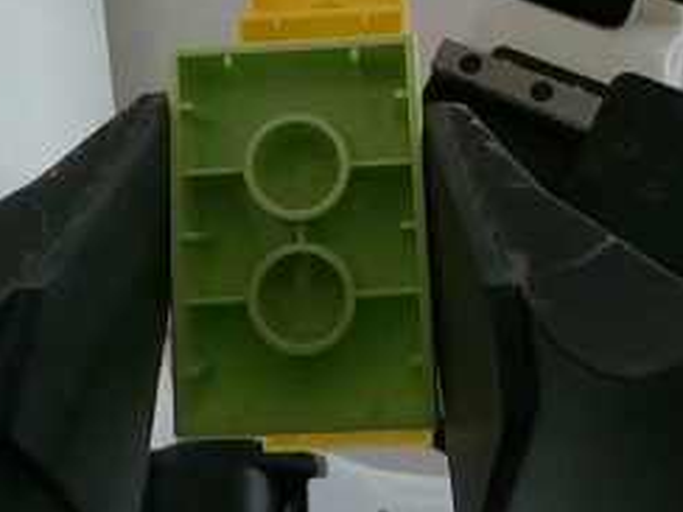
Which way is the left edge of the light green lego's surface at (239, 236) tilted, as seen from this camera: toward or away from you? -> away
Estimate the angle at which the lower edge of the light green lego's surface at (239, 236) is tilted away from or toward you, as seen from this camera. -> toward by 7 deg
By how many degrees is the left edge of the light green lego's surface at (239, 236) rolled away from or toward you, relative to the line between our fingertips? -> away by 4 deg
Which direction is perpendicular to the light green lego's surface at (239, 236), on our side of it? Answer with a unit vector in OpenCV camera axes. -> [-0.09, -0.09, -0.99]
